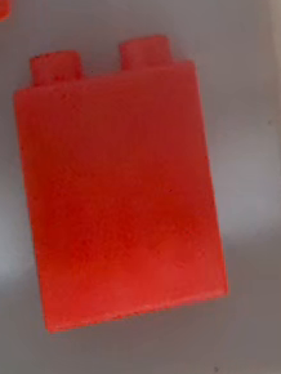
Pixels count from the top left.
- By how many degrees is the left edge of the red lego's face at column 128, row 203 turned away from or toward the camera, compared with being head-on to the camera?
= Toward by 3 degrees
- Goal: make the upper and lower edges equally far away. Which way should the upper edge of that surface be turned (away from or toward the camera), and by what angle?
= Turn it away from the camera by 13 degrees
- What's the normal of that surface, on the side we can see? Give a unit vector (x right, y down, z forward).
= [0.06, 0.20, -0.98]
